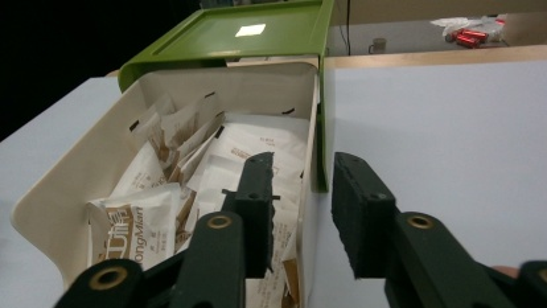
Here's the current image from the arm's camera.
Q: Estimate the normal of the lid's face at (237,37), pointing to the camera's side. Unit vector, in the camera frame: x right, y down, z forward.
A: [-0.15, -0.77, -0.63]
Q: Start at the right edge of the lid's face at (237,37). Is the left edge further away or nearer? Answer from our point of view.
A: further away
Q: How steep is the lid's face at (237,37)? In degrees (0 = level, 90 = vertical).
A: 2 degrees
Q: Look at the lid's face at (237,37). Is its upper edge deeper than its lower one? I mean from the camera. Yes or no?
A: yes
